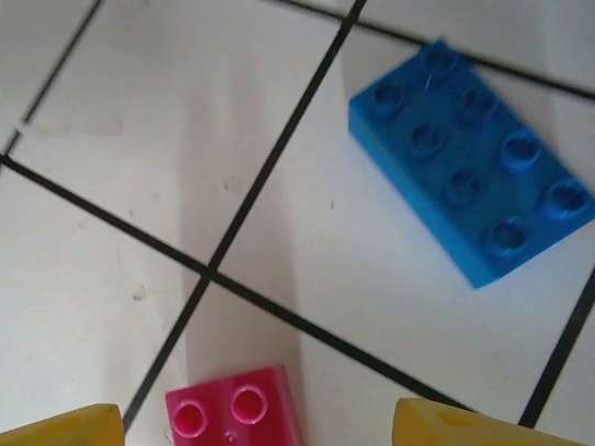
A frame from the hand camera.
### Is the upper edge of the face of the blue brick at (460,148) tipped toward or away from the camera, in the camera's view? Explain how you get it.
Normal (right, down, forward): [-0.14, -0.27, -0.95]
Result: Away from the camera.

